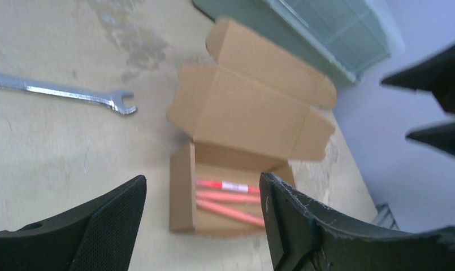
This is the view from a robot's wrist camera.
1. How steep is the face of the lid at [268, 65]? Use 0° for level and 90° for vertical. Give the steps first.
Normal (right, down, forward): (0.53, 0.28, -0.80)
Up: (0.62, -0.37, -0.69)
Result: 39 degrees.
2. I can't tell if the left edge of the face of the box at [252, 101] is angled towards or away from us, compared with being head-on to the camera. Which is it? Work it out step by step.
Normal (right, down, forward): (0.54, 0.27, -0.80)
Result: Towards us.
